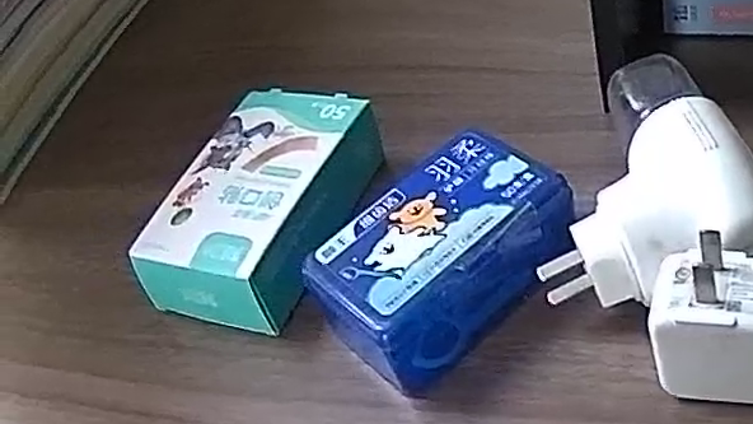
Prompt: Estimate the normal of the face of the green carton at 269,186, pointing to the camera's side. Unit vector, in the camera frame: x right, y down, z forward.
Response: x=-0.28, y=-0.73, z=-0.63

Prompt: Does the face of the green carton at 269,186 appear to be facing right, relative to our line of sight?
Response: No.

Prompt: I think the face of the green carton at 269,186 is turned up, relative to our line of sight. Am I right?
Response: Yes.

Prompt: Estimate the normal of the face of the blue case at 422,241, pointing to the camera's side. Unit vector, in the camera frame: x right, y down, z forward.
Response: x=-0.30, y=-0.73, z=-0.61

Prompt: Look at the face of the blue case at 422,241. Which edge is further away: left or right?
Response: The left edge.

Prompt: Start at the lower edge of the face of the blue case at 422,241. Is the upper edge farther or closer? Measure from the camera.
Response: Farther.

